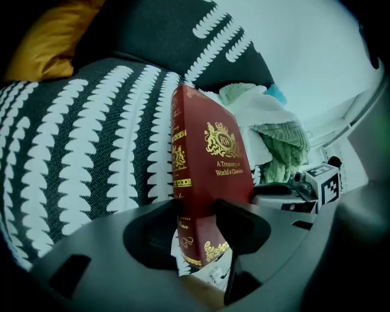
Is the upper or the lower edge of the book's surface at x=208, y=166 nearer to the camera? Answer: lower
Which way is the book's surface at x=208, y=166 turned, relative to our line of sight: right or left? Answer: right
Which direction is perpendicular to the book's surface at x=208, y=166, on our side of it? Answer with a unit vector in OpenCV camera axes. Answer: x=0.60, y=-0.27, z=-0.75
